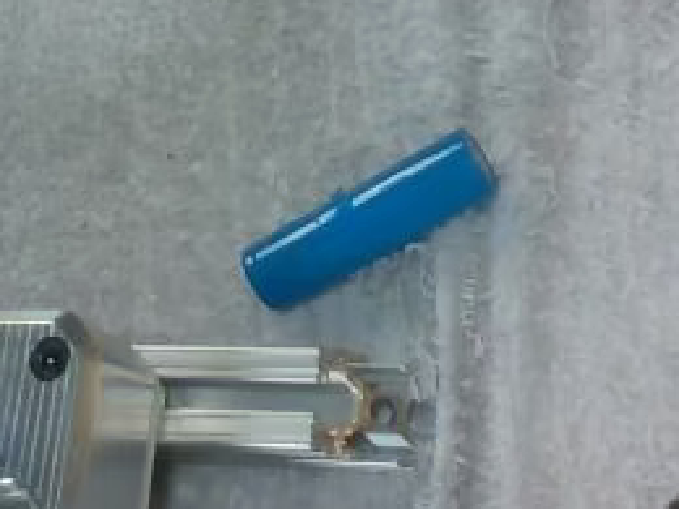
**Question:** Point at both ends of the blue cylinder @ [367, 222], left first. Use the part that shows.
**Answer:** [251, 286] and [484, 157]

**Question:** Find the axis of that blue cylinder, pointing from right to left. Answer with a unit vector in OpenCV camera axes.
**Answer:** (-0.85, 0.47, 0.24)

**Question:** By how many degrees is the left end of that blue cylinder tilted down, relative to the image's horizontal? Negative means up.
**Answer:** 29

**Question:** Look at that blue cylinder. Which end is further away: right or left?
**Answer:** The left end

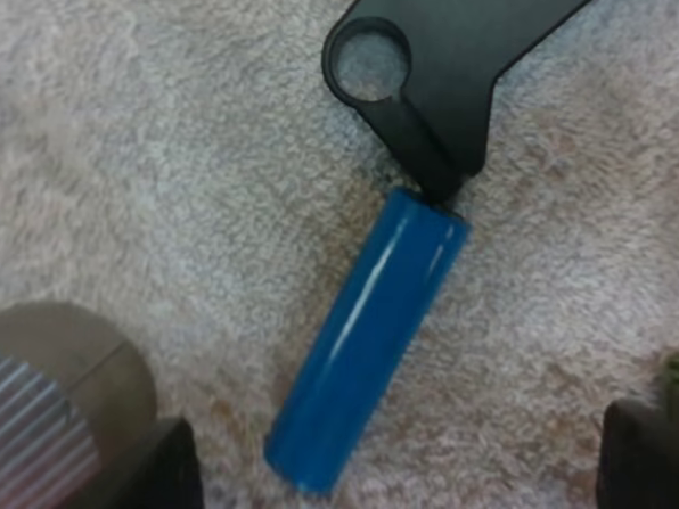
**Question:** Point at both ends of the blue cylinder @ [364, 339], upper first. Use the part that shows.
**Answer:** [432, 202] and [291, 485]

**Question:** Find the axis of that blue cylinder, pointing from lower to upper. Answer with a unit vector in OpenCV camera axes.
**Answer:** (0.42, -0.88, -0.20)

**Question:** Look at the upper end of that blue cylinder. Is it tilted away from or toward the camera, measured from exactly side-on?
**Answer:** Toward the camera

